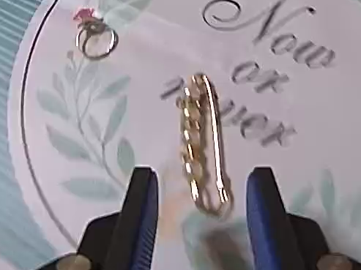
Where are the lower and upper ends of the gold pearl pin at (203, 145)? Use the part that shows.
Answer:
(211, 216) and (195, 73)
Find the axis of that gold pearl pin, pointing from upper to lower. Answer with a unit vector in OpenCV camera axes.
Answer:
[0.09, 0.94, -0.34]
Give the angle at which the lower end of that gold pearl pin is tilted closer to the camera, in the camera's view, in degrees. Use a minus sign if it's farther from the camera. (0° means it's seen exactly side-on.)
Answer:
19
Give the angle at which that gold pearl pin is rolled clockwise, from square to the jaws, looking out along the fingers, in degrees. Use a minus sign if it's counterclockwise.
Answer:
-9
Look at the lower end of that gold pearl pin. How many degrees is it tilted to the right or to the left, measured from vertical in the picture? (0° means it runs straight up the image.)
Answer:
7° right
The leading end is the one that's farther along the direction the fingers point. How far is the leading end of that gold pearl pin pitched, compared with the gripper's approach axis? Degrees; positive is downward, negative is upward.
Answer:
-46
